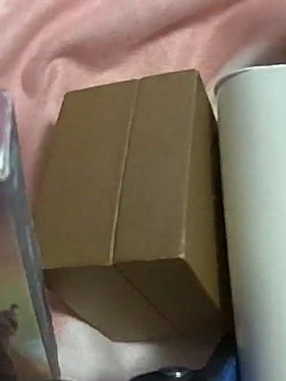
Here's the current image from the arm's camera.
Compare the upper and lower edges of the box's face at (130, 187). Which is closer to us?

lower

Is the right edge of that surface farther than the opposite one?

no

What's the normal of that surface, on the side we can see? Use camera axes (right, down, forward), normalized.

x=-0.35, y=-0.52, z=-0.78

